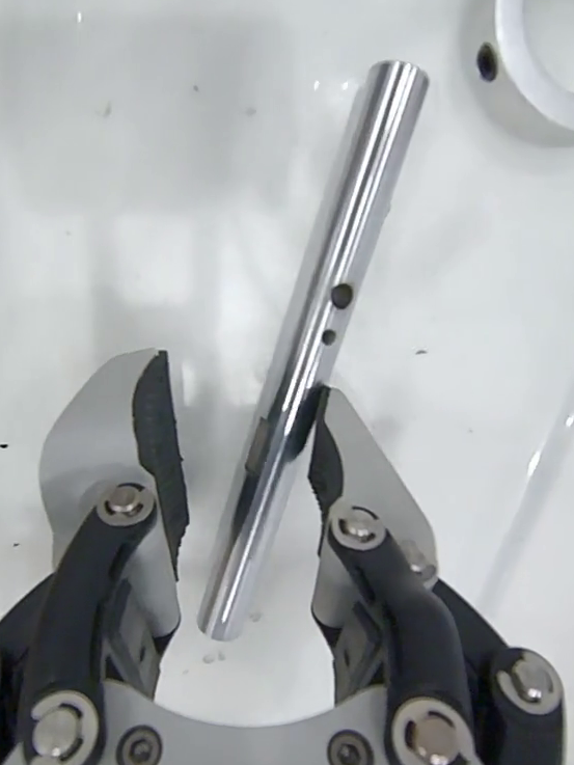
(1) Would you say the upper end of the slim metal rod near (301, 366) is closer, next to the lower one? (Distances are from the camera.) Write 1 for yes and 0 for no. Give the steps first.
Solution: Ends: upper (399, 61); lower (213, 637)
Axis, lower to upper (right, down, forward): [0.30, -0.94, -0.15]
Result: 1
